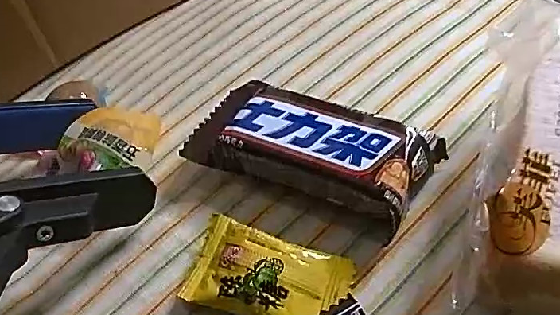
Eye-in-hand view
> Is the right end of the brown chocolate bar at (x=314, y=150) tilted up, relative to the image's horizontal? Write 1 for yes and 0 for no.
0
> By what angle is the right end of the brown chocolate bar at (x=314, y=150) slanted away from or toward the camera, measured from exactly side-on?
27° toward the camera
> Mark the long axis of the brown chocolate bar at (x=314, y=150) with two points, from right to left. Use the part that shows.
(x=437, y=191) and (x=191, y=111)
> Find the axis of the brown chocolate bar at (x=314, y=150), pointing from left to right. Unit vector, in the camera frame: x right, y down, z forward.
x=0.83, y=0.29, z=-0.47
